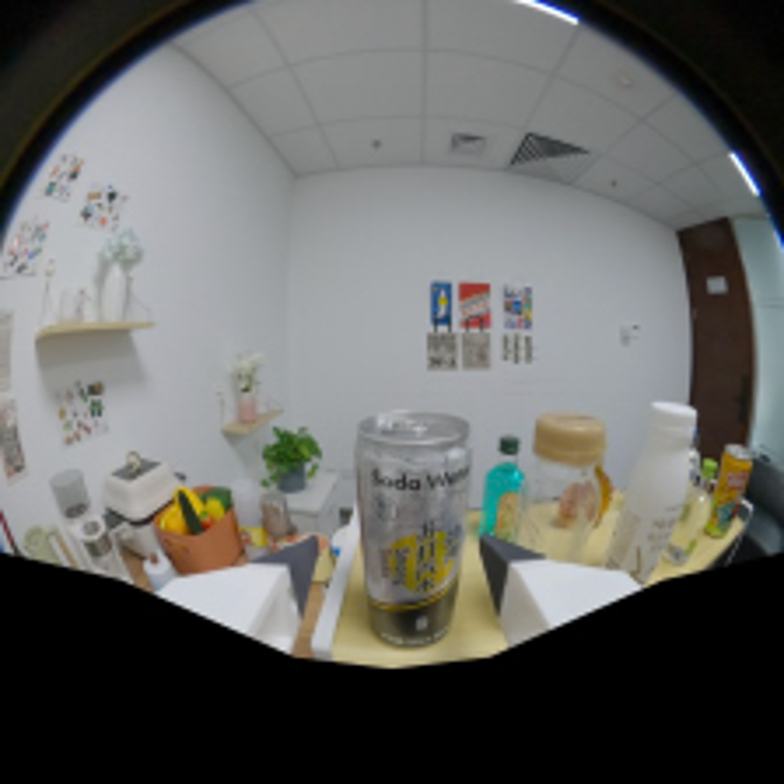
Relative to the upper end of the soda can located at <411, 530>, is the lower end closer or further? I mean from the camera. Further
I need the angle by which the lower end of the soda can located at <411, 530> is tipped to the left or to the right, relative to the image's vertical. 0°
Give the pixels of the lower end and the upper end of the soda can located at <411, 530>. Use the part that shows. <409, 646> and <410, 410>
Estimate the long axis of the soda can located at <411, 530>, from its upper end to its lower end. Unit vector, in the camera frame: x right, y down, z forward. (0.02, 0.99, 0.14)
